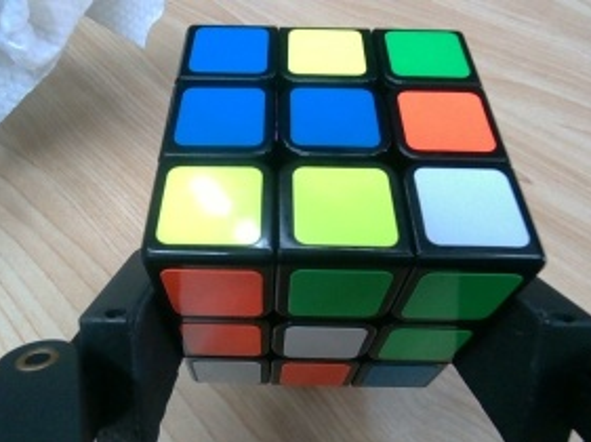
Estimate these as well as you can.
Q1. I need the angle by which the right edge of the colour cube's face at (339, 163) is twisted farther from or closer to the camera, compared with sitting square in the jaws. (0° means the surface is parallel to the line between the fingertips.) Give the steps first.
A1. Normal (right, down, forward): (0.05, -0.59, -0.81)
Line between the fingertips: (1.00, 0.01, 0.06)
Result: 0 deg

